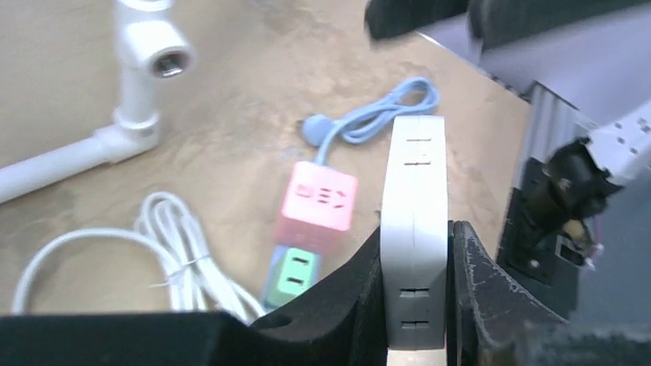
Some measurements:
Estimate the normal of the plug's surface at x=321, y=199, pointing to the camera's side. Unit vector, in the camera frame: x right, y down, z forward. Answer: x=0.25, y=-0.49, z=-0.83
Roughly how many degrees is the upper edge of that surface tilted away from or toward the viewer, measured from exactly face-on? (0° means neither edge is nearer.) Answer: 29 degrees away from the viewer
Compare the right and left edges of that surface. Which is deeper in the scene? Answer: the right edge
